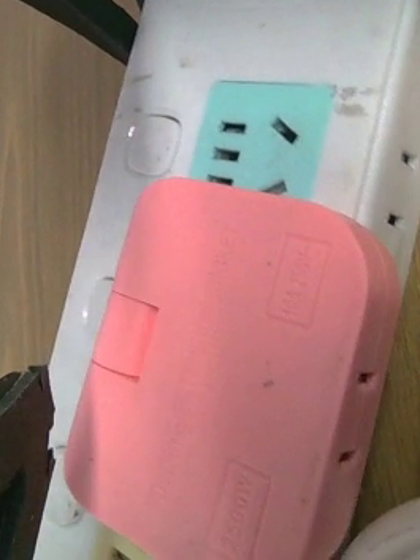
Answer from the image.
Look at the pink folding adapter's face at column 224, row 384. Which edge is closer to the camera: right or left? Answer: Right.
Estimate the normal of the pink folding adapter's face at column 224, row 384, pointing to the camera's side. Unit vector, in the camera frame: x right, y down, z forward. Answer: (-0.60, -0.12, -0.79)
